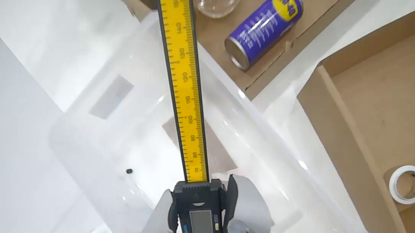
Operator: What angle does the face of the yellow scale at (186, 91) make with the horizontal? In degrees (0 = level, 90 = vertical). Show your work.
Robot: Normal (right, down, forward): [-0.01, 0.08, -1.00]
Up: [-0.16, -0.31, -0.94]
Result: 24°
